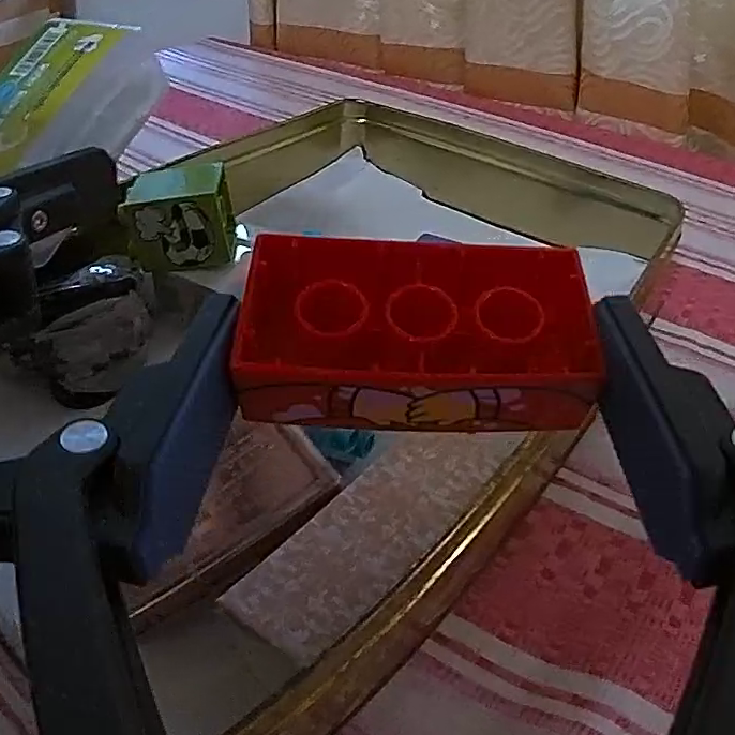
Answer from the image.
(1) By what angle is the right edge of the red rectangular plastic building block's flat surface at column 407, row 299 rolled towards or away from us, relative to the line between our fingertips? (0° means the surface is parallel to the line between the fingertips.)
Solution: 4° away
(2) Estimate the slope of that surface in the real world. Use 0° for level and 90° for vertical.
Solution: 21°
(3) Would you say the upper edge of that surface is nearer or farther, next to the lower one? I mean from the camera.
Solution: Farther
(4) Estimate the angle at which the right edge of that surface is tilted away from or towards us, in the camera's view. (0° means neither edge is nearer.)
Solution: 5° away
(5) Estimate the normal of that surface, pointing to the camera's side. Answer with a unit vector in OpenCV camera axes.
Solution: (0.02, -0.43, -0.90)
